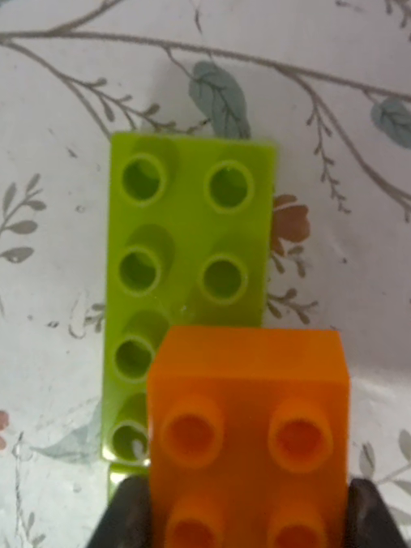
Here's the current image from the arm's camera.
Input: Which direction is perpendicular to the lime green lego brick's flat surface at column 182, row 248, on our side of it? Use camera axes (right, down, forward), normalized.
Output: [-0.10, 0.22, -0.97]
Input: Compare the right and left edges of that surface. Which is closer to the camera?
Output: Right.
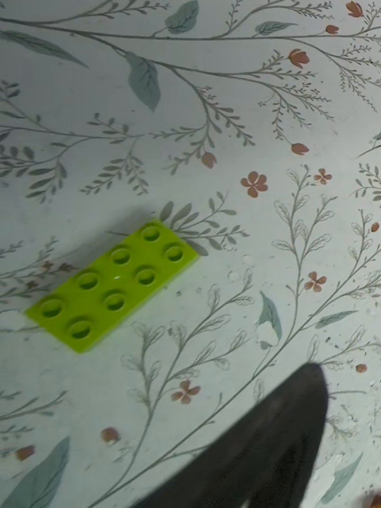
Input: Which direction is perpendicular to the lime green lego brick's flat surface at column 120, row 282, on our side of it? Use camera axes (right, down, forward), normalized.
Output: [-0.12, -0.10, -0.99]
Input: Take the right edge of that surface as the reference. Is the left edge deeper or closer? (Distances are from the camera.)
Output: Deeper.
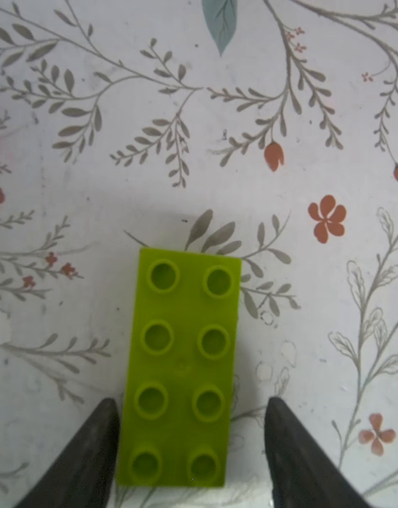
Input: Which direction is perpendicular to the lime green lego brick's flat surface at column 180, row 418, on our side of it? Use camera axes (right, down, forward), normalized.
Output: [0.12, -0.01, -0.99]
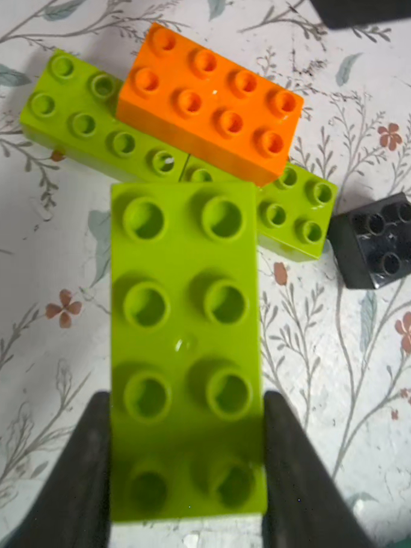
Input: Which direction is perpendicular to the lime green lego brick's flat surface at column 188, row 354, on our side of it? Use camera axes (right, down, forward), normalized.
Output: [0.10, 0.07, -0.99]
